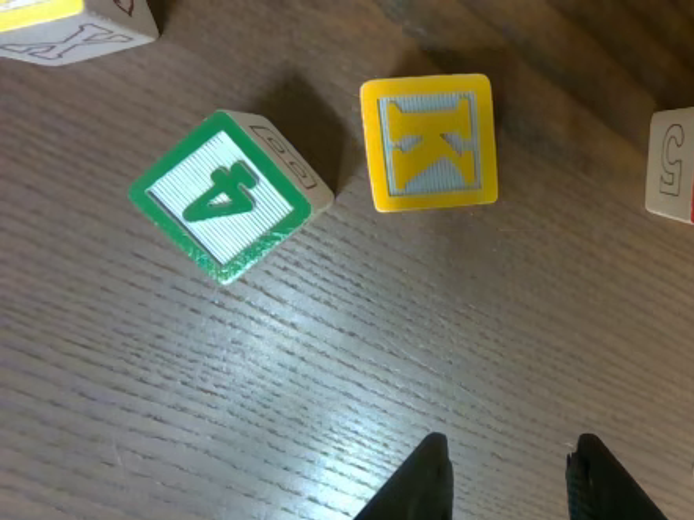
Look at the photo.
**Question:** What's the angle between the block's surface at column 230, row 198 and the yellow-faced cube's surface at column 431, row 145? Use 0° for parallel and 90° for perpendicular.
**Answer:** 2°

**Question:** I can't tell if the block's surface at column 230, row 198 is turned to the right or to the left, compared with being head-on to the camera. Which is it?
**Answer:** left

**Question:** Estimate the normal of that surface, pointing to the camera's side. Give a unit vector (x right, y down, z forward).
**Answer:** [-0.18, 0.22, -0.96]

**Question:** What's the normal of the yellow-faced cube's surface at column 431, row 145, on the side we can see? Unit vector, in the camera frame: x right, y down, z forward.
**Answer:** [-0.15, 0.21, -0.97]

